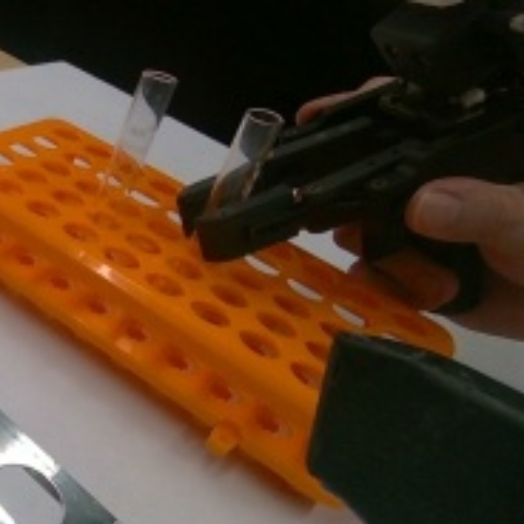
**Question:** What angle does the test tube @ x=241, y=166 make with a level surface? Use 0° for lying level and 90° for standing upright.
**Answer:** 82 deg

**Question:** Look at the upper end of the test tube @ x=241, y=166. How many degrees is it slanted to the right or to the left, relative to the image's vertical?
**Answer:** to the right by 30 deg

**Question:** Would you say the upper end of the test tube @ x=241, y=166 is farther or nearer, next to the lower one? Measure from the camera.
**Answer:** nearer

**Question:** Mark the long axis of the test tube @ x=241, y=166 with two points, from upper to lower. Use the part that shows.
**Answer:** x=272, y=111 and x=212, y=217

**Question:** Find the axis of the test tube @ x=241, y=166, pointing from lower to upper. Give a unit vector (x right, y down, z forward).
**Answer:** [0.44, -0.72, -0.53]

